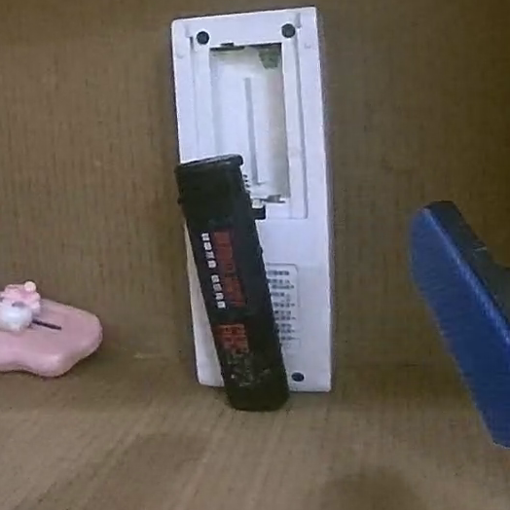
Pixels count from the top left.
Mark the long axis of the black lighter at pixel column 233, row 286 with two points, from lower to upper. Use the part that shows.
column 261, row 413 and column 205, row 157

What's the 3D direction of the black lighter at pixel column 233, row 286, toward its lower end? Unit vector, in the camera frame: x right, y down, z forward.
[0.20, 0.94, 0.26]

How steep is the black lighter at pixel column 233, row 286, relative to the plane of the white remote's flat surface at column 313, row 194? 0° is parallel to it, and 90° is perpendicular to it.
1°.

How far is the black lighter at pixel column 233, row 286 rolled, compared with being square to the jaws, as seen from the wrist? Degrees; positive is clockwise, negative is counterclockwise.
-13

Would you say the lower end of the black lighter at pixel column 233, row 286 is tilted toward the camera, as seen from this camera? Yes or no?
No.

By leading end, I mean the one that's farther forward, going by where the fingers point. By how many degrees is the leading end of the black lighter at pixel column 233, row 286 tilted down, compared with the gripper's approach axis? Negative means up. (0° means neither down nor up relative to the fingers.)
-70

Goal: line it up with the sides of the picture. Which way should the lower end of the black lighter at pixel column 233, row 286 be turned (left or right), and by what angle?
Turn it 12° left.

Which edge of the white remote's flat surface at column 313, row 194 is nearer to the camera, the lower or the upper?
Upper.

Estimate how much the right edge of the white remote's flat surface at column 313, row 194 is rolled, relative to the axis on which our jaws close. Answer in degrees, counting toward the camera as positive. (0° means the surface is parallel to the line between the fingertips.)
17

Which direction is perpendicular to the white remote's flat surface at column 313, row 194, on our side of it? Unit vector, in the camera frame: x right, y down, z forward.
[-0.22, 0.28, -0.93]

